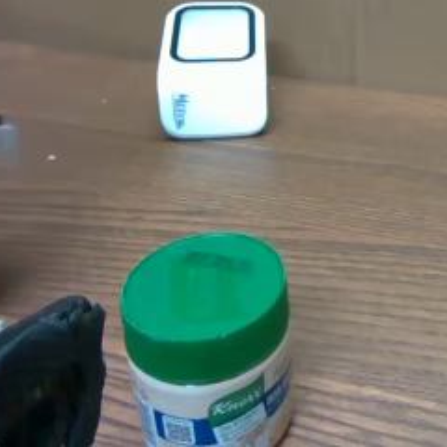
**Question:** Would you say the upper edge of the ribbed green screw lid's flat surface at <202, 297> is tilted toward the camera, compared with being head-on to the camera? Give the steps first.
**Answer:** Normal (right, down, forward): (-0.10, -0.81, -0.58)
Result: No

